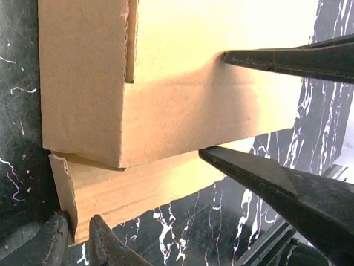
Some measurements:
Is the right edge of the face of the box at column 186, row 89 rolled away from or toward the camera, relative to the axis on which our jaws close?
away
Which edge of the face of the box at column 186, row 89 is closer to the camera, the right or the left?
left
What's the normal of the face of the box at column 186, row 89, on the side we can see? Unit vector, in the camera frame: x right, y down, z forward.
[0.82, 0.14, -0.56]
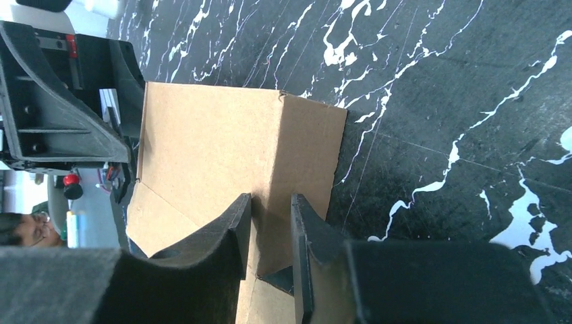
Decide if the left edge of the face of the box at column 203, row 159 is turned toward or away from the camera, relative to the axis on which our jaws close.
away
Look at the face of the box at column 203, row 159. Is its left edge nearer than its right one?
no
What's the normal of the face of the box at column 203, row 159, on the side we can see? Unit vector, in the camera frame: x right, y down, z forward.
[-0.70, -0.03, -0.71]
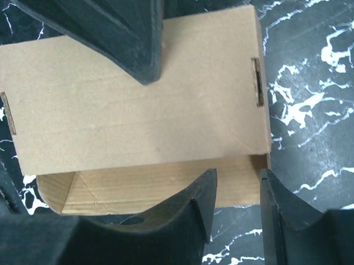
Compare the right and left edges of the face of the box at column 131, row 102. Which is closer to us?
right
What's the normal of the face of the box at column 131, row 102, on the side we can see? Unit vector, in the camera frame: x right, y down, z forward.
[-0.34, 0.14, -0.93]
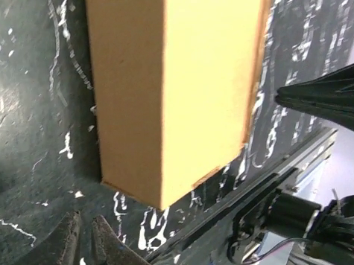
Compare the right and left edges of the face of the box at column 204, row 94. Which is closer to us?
left
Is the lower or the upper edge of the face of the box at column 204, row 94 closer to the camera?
upper
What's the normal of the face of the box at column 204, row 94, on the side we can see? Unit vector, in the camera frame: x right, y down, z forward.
[0.82, 0.24, -0.52]
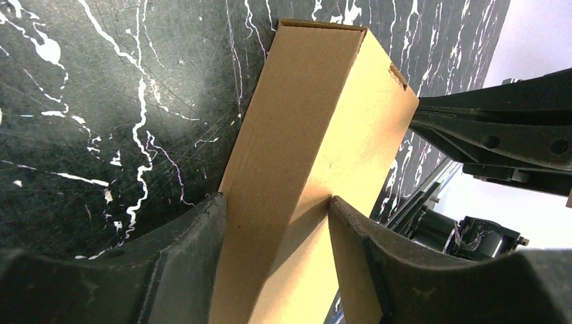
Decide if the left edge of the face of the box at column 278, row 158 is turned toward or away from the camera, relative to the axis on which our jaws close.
away
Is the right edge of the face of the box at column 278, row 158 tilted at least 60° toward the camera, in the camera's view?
no
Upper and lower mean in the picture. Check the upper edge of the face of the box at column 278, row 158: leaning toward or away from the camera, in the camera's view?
away
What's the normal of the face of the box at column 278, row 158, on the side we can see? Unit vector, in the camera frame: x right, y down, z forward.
[-0.61, -0.17, -0.77]
